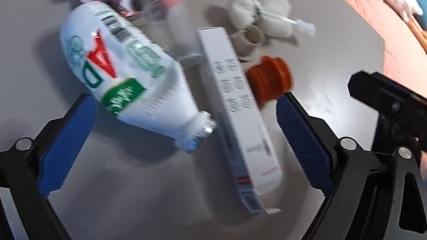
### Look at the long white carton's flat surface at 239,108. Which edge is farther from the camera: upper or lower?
Upper.

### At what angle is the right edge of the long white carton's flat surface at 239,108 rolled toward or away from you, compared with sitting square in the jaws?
Away by 11°.

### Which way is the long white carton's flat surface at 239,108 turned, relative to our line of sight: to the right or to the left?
Right.

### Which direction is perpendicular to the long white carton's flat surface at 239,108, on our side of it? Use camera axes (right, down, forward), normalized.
x=0.30, y=-0.26, z=-0.92

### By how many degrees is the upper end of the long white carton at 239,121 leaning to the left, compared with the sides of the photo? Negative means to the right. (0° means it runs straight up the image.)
17

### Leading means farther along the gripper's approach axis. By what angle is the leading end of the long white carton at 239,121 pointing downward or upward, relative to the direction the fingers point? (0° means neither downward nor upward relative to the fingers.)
Up by 44°.

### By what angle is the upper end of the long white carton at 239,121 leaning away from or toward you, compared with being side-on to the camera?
Away by 8°.

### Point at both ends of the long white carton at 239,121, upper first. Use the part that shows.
209,26 and 266,215

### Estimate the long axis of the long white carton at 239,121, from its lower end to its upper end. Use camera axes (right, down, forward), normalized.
x=-0.26, y=-0.95, z=0.15

